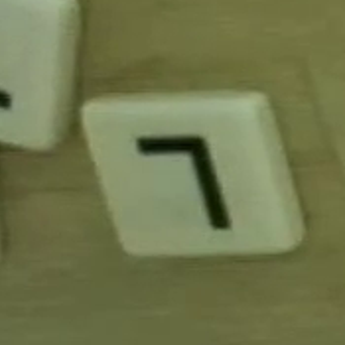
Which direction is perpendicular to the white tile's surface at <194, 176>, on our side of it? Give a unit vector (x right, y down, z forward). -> (-0.51, 0.38, -0.77)
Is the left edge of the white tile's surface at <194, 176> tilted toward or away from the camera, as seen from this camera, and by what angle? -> Away by 33 degrees
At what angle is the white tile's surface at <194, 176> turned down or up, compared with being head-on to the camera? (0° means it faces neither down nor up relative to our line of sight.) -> Down by 26 degrees
